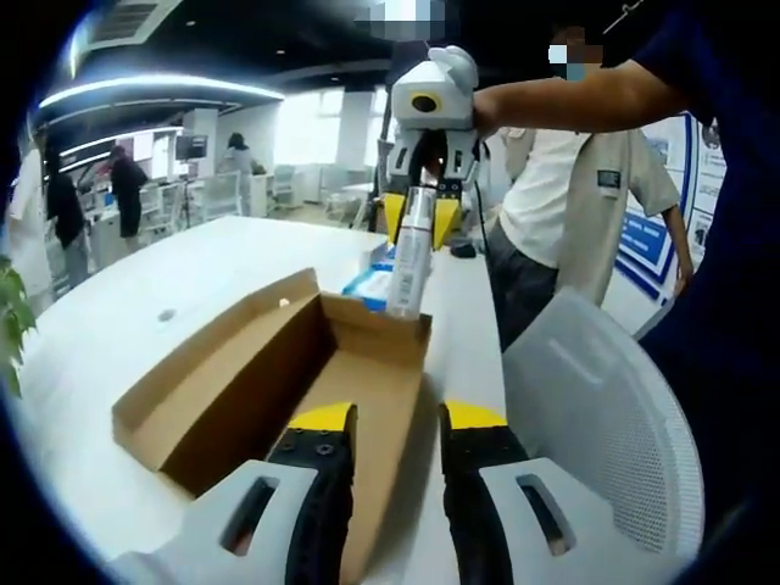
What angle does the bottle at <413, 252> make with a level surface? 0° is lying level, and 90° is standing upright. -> 62°.
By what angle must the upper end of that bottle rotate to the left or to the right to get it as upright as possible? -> Turn it to the left by 2°.
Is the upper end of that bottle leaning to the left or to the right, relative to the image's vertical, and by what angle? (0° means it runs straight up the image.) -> To the right by 11°.
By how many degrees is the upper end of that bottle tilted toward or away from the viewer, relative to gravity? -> Away from the viewer by 27°.
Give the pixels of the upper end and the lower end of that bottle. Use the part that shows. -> <425, 186> and <400, 318>
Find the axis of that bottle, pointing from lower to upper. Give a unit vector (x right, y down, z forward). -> [0.18, -0.98, -0.02]
